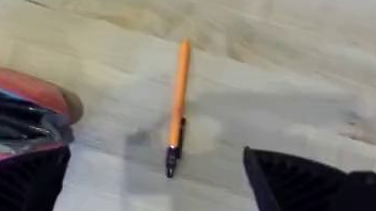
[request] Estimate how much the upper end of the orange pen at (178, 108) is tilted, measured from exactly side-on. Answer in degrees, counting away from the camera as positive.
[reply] 4
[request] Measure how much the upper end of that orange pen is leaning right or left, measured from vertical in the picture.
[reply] 6° right
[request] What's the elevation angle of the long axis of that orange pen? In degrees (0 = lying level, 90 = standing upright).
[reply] 2°
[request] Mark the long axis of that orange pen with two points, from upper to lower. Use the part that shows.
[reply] (185, 38) and (171, 177)
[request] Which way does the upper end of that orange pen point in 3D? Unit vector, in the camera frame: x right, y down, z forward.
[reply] (0.10, -0.99, 0.07)
